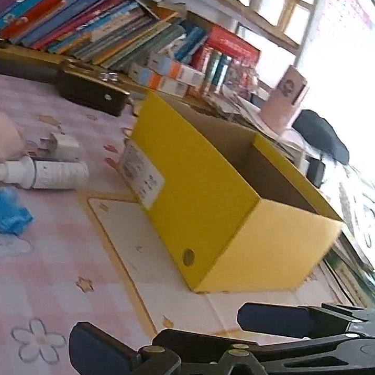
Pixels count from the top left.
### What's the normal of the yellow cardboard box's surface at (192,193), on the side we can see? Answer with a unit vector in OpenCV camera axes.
x=-0.71, y=-0.14, z=-0.70

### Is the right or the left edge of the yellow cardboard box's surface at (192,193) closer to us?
Right.

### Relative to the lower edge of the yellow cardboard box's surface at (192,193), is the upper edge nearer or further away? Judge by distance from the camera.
Further away.

